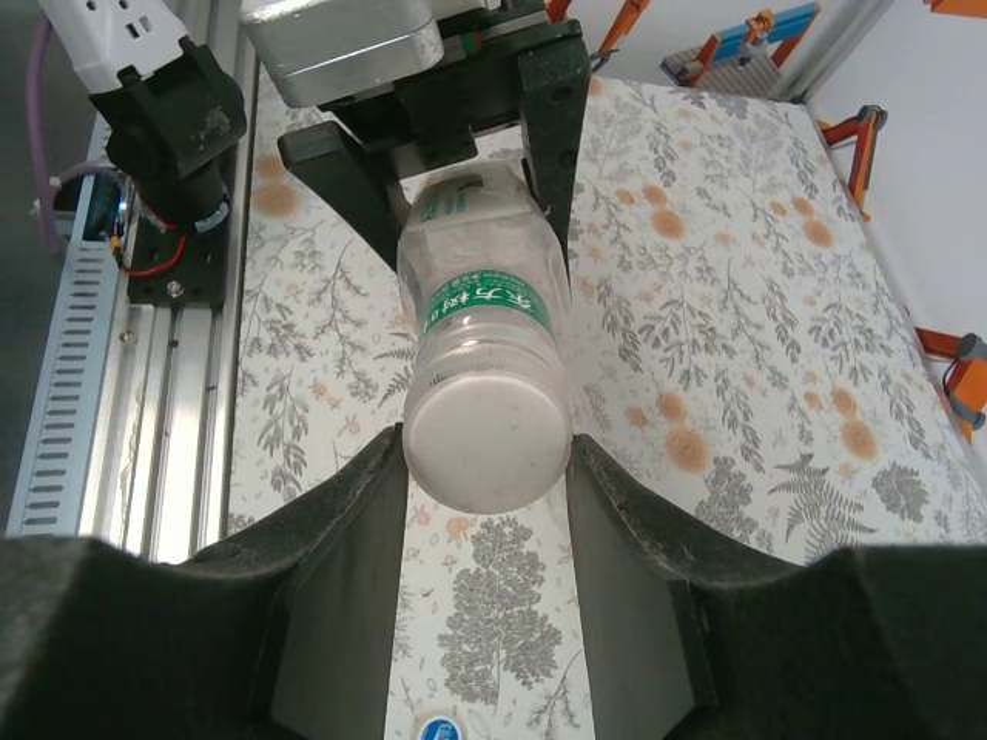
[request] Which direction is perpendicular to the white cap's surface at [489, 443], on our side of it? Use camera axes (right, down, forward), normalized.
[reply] (0.01, 0.38, -0.92)
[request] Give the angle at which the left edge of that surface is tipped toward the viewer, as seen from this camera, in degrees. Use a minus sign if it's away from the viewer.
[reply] 0
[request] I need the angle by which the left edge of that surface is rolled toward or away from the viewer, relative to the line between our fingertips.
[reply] 1° toward
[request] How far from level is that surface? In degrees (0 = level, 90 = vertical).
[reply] 51°
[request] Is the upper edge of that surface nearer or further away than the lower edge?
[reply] nearer
